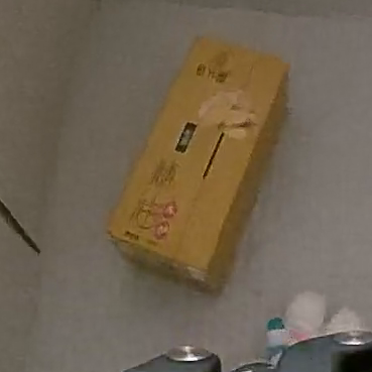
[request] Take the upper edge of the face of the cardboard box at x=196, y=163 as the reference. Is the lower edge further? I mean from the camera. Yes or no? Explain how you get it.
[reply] Normal (right, down, forward): x=-0.12, y=-0.35, z=-0.93
Result: No
